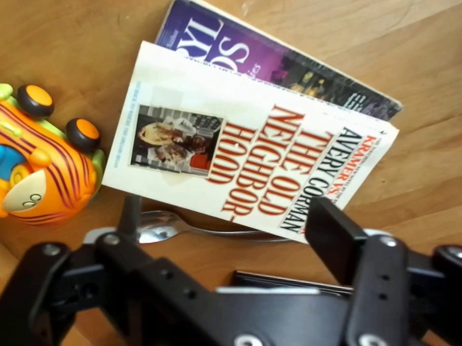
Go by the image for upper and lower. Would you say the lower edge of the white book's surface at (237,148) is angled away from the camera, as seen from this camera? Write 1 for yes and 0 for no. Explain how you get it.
Normal (right, down, forward): [0.10, 0.50, -0.86]
Result: 1
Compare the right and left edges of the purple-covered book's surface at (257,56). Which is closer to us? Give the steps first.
Normal (right, down, forward): [0.07, 0.61, -0.79]
Result: Left
